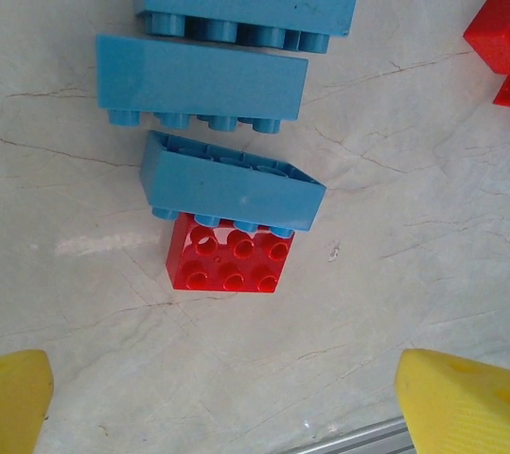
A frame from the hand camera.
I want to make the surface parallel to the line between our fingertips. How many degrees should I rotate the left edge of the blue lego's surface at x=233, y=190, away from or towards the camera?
Turn it 17° away from the camera
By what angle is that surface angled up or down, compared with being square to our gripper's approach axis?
1° down
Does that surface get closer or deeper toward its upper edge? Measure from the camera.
Closer
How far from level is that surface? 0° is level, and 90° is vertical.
0°
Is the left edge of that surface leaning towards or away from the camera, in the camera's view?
Towards the camera
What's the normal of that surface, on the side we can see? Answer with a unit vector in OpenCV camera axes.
[0.37, 0.43, -0.82]
